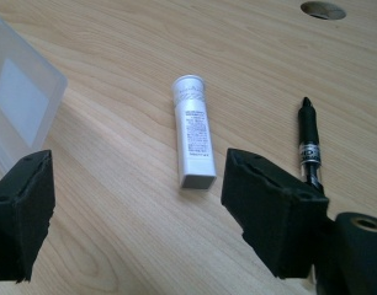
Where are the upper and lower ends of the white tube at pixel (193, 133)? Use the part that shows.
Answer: (185, 75) and (201, 190)
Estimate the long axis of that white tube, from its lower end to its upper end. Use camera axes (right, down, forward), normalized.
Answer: [-0.10, -0.82, 0.57]
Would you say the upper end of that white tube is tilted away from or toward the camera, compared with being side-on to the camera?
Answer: away
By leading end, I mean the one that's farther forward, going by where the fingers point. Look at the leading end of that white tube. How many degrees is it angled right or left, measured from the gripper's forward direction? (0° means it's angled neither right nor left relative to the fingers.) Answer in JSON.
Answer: {"direction": "right", "degrees": 4}
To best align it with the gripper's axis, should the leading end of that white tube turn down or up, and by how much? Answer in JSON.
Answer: {"turn": "down", "degrees": 37}
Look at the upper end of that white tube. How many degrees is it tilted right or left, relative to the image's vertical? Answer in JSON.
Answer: {"direction": "left", "degrees": 8}
